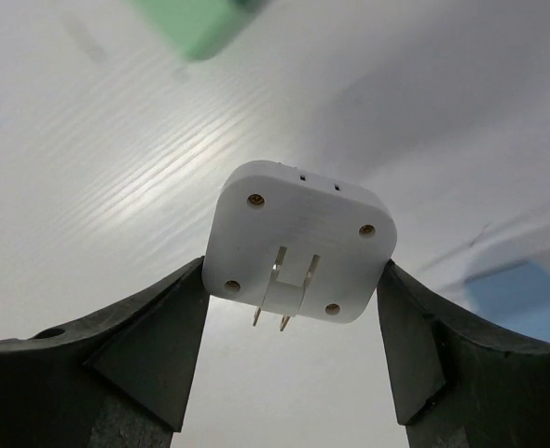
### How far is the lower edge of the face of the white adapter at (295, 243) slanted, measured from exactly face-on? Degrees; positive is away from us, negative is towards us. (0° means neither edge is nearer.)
32

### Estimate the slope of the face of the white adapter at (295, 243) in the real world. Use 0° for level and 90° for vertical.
8°.

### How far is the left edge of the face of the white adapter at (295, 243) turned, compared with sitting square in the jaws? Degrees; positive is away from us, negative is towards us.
-3

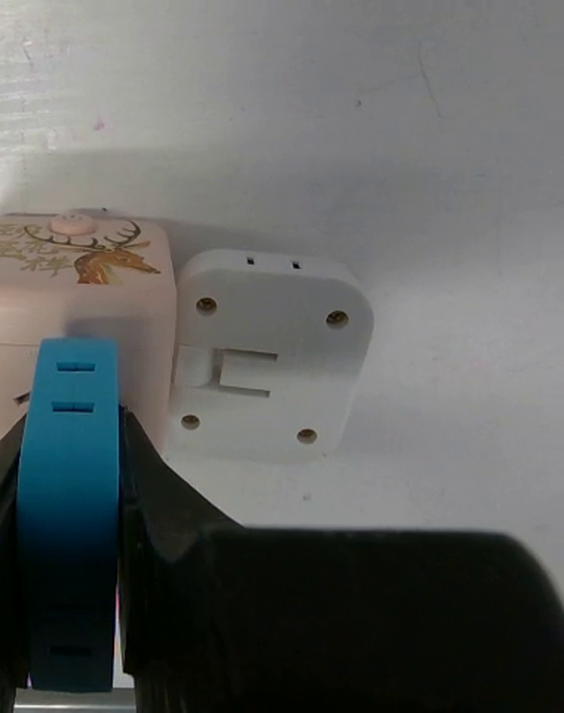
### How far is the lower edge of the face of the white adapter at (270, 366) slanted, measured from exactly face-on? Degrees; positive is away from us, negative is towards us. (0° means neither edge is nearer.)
29

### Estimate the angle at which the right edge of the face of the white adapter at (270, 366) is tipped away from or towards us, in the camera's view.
5° away from us.

